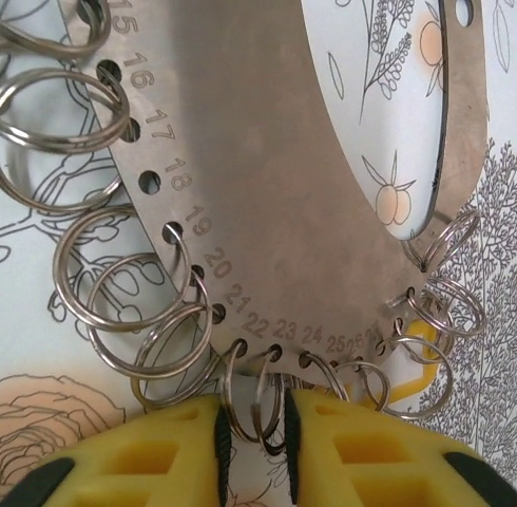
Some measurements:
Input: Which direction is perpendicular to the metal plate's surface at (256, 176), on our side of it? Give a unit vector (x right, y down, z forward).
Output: [0.54, 0.06, -0.84]
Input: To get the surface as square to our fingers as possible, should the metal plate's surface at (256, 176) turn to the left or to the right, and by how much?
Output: Turn it 34 deg to the left
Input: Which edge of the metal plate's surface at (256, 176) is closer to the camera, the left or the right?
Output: The left edge
